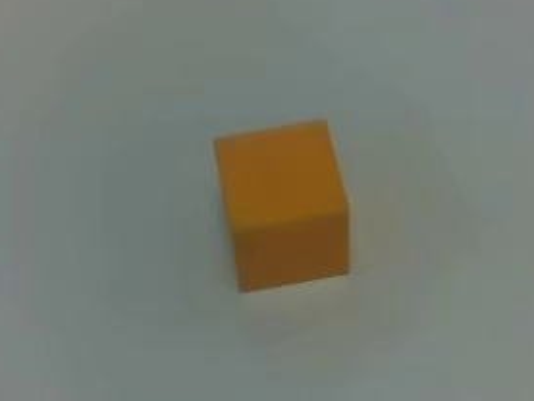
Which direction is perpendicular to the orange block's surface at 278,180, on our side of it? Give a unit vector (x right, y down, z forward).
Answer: x=-0.07, y=-0.57, z=-0.82
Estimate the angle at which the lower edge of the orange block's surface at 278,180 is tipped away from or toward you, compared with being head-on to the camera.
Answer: toward by 36°
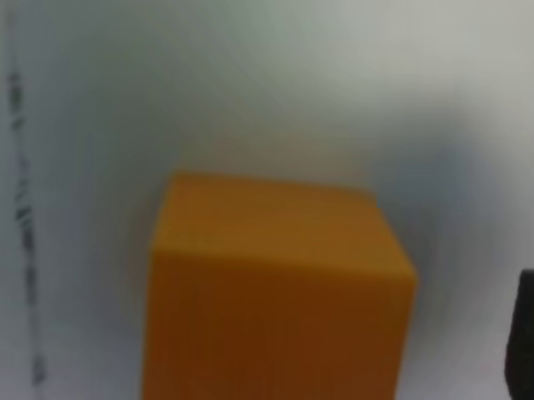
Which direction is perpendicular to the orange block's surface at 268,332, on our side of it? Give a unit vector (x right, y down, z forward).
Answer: x=0.05, y=0.36, z=-0.93
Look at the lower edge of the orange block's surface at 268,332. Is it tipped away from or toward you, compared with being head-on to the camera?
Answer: away
